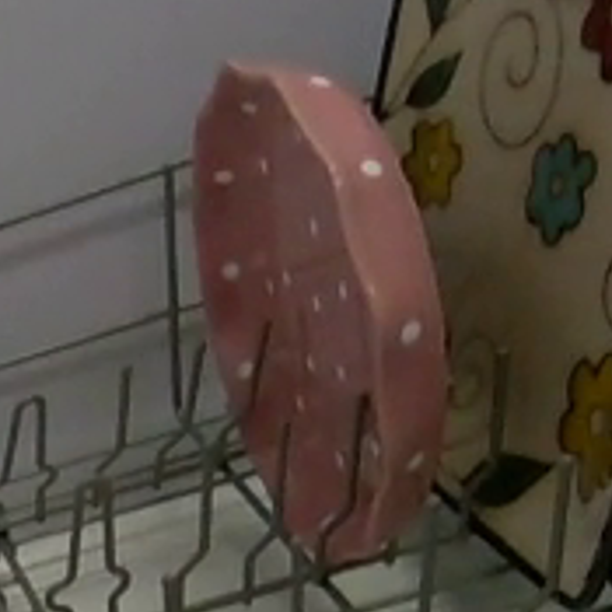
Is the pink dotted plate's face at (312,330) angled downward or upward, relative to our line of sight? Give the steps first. Normal (right, down, forward): (-0.90, 0.27, -0.33)
Result: Down
